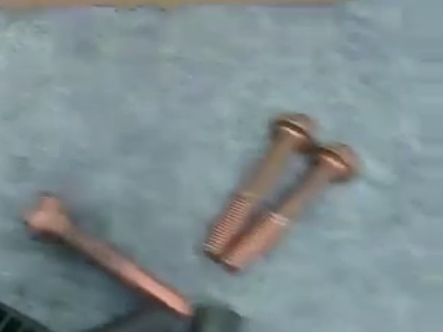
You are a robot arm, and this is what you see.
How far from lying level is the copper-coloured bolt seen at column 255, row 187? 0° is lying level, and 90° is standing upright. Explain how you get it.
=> Ends: upper column 306, row 115; lower column 207, row 254
Axis, lower to upper (right, down, forward): (0.50, -0.73, 0.46)
Up: (0.44, -0.34, -0.83)
Result: 5°
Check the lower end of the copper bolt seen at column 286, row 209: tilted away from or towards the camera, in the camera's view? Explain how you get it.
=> Ends: lower column 229, row 268; upper column 347, row 146
Axis, upper to lower (right, down, forward): (-0.61, 0.63, -0.49)
Result: towards
